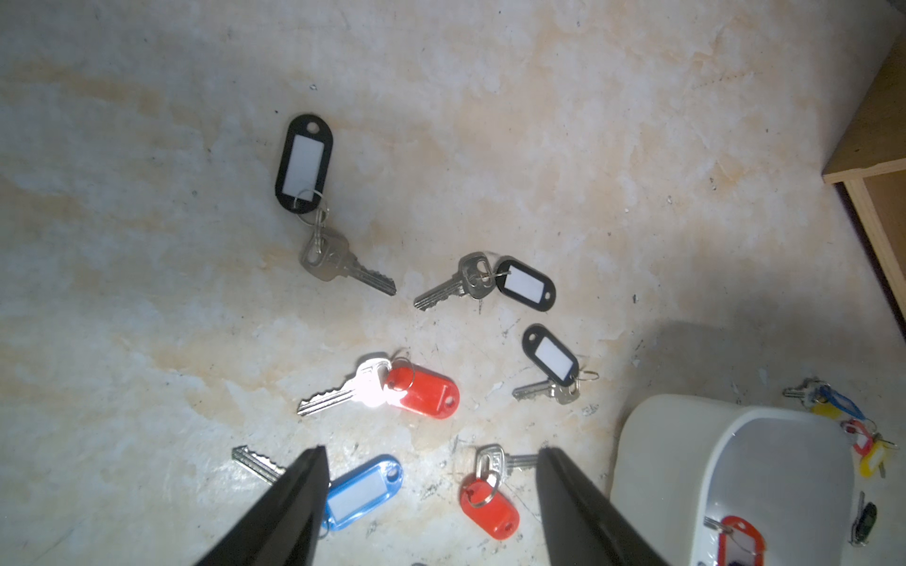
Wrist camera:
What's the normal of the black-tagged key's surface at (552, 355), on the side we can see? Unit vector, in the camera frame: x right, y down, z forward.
[0.34, -0.07, -0.94]
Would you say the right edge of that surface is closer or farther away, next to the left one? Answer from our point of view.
Farther away
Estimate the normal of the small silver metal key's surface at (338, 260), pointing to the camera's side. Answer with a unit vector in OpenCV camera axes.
[0.36, 0.04, -0.93]
